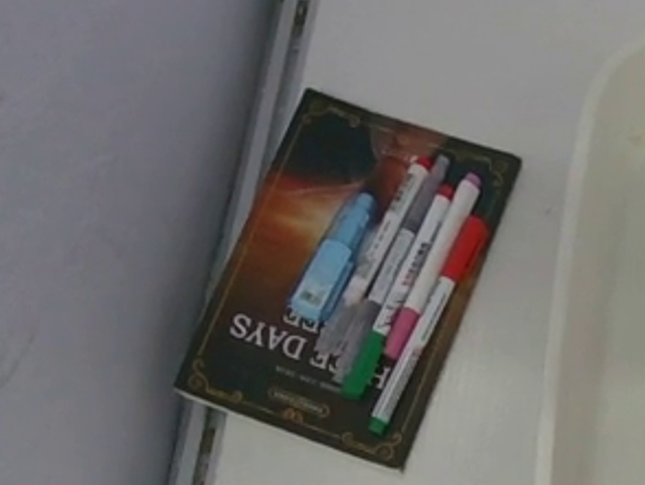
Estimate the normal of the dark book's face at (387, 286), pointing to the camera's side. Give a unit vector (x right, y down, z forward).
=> x=-0.24, y=-0.41, z=-0.88
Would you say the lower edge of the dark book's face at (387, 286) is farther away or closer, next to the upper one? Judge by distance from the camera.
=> closer
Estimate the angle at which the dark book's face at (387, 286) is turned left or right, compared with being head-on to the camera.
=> 11 degrees left
